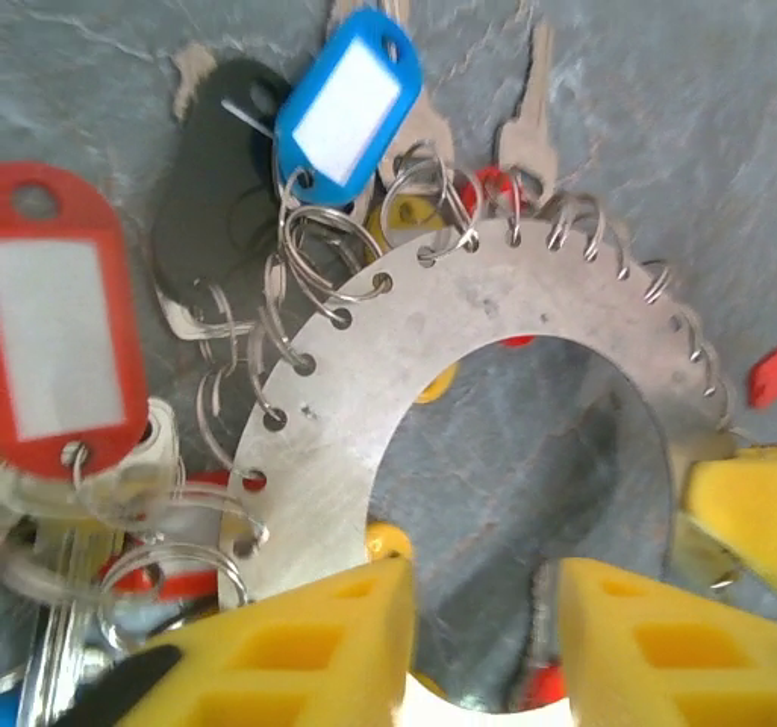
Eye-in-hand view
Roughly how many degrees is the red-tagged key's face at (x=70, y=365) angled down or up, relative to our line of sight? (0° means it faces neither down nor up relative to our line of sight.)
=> 1° down.
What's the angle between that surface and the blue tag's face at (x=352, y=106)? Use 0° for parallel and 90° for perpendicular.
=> 3°.
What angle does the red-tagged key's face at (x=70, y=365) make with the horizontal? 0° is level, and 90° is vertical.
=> 3°.
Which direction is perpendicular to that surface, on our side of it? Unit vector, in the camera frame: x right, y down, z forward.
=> (0.56, 0.01, -0.83)
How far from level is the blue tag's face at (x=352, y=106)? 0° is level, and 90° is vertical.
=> 2°.
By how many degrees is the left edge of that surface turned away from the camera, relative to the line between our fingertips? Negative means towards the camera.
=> -46
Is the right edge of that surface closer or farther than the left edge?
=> Farther.
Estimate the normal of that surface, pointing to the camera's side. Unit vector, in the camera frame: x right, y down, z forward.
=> (0.59, 0.04, -0.80)
